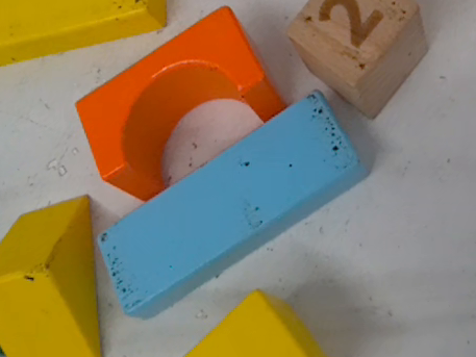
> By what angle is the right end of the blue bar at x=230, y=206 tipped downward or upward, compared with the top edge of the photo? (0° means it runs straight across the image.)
34° upward
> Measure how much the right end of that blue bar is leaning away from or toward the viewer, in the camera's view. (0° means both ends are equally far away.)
12° toward the viewer
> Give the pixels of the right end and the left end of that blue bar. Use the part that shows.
x=343, y=128 and x=111, y=288
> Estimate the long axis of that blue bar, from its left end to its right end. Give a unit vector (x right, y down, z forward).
[0.83, -0.53, -0.17]
